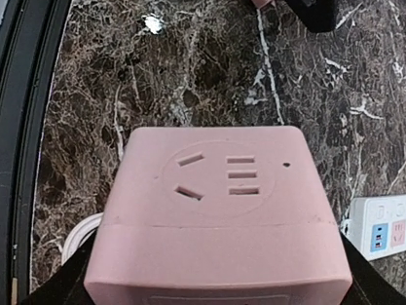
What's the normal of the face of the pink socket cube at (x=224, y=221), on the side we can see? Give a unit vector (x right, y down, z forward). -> (-0.04, -0.76, -0.64)
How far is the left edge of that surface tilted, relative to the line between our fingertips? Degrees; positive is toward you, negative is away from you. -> 0
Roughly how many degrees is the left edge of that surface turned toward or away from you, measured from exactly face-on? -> 0 degrees
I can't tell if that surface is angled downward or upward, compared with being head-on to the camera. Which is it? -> upward
